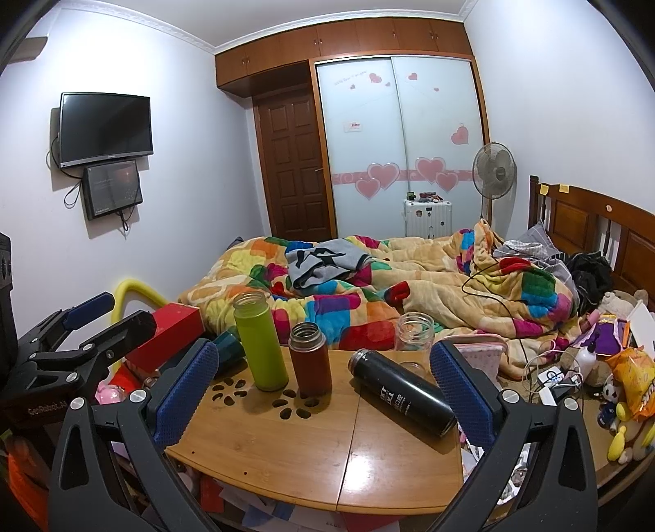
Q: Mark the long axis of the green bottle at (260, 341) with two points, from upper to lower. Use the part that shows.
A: (247, 292) and (274, 390)
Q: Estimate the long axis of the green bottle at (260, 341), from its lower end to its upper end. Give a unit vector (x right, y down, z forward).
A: (-0.11, -0.95, -0.28)
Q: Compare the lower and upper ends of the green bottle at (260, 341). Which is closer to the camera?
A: Upper
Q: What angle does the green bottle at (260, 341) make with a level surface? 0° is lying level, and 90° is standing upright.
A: 86 deg
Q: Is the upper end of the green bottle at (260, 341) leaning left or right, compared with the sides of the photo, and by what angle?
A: Left by 15 deg
